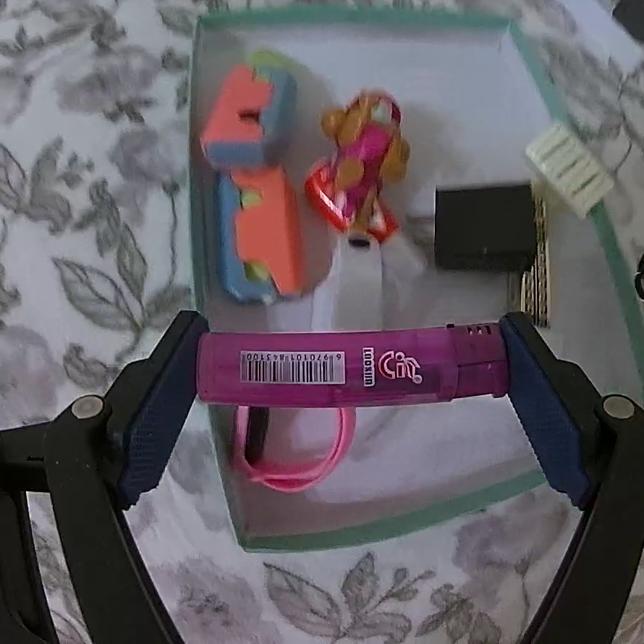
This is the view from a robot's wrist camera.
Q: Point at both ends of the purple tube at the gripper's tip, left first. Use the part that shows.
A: column 197, row 369 and column 506, row 358
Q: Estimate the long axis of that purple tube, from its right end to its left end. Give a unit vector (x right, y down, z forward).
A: (-1.00, 0.02, 0.01)
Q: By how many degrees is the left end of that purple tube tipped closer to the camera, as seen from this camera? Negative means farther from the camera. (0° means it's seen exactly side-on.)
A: 4
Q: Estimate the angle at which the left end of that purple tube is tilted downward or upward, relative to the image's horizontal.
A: Down by 2 degrees
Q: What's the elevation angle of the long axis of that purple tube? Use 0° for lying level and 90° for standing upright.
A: 6 degrees
